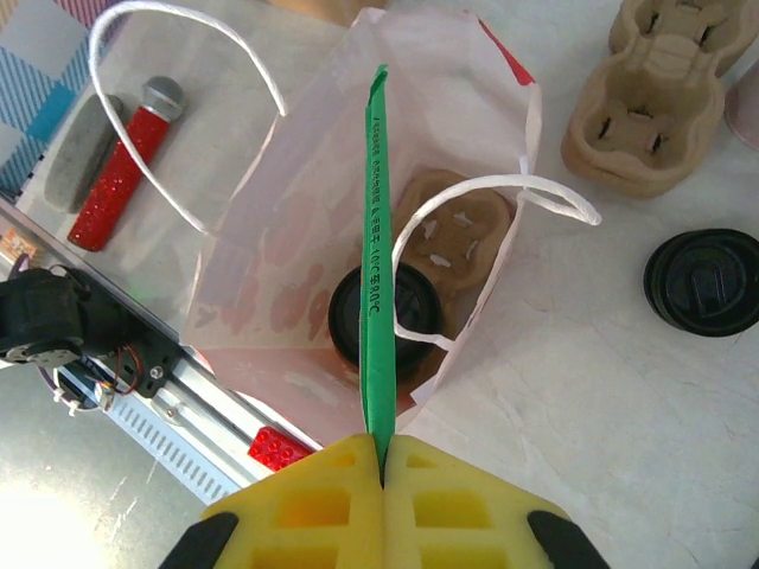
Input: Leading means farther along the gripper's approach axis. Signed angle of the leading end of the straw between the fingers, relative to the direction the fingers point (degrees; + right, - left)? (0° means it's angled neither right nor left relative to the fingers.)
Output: 0
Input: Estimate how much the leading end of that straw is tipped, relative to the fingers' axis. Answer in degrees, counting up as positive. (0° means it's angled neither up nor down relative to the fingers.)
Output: 18
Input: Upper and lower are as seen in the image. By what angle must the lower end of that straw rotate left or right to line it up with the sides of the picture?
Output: 0 degrees.
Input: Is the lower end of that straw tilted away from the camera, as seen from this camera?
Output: No.
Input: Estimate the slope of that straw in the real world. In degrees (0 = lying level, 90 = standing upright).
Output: 37 degrees.
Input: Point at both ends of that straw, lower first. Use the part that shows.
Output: x=381, y=480 and x=377, y=65
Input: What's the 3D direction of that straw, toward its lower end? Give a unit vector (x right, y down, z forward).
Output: x=0.01, y=0.69, z=-0.72
